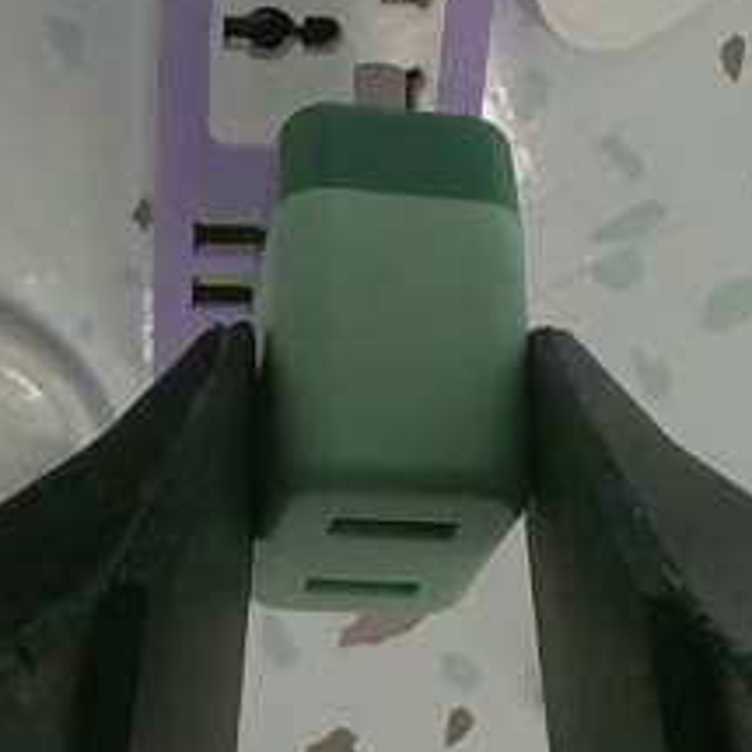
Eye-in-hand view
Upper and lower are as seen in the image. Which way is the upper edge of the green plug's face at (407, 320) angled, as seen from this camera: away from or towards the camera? Away from the camera
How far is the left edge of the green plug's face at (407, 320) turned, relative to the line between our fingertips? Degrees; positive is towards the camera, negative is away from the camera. 10
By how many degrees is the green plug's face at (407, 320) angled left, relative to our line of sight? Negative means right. -11
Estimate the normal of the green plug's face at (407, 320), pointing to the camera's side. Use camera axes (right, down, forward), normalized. [0.16, -0.41, -0.90]
